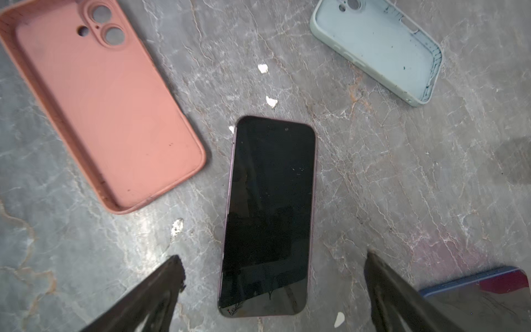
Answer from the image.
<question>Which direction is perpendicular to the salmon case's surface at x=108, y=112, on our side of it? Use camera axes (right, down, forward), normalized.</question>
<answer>x=0.19, y=-0.06, z=-0.98</answer>
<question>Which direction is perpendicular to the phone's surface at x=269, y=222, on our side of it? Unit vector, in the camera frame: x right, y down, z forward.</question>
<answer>x=0.19, y=-0.05, z=-0.98</answer>
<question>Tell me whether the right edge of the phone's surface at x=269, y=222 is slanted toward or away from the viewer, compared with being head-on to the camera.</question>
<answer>away from the viewer</answer>
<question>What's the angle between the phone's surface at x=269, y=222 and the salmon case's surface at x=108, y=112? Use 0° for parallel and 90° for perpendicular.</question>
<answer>1 degree</answer>
